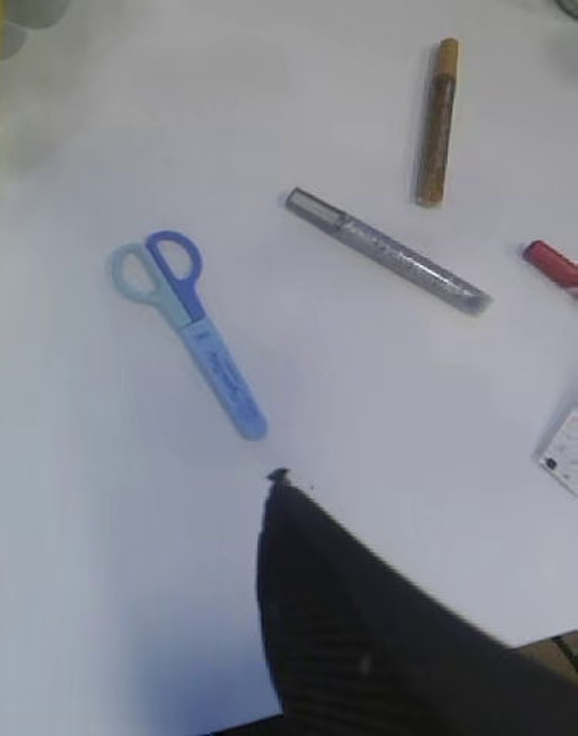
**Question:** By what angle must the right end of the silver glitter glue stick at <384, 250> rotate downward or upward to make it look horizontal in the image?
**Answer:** Turn it upward by 30°.

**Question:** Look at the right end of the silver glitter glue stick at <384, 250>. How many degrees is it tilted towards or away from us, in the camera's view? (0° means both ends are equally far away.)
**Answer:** Away from us by 16°.

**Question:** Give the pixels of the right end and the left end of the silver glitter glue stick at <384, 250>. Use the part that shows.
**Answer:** <485, 308> and <289, 195>

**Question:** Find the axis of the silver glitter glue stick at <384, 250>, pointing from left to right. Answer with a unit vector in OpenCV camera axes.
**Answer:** [0.83, 0.50, 0.25]

